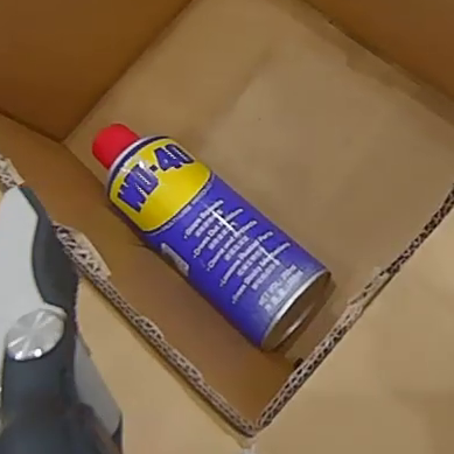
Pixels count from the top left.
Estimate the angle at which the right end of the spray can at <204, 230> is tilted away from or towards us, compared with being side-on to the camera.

towards us by 24 degrees

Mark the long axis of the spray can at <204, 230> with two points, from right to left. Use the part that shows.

<305, 323> and <99, 132>

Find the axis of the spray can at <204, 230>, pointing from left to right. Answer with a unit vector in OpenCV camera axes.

x=0.68, y=0.63, z=-0.37

